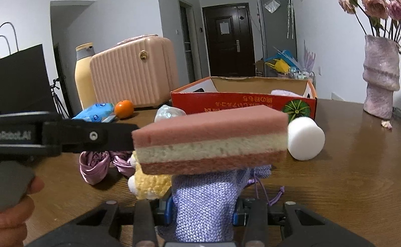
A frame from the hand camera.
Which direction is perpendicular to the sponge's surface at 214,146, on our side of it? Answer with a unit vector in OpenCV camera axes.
[-0.02, 0.19, -0.98]
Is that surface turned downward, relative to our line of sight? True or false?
true
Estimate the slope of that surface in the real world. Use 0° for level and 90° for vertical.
79°
